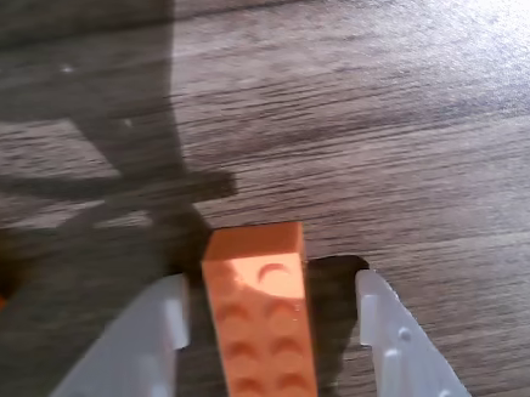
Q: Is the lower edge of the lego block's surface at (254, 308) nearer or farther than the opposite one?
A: farther
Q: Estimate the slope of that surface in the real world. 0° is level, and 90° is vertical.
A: 3°
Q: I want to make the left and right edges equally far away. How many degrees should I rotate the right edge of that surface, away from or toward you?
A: turn it 6° away from me
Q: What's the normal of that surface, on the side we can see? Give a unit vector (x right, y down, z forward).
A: (-0.08, 0.35, -0.93)
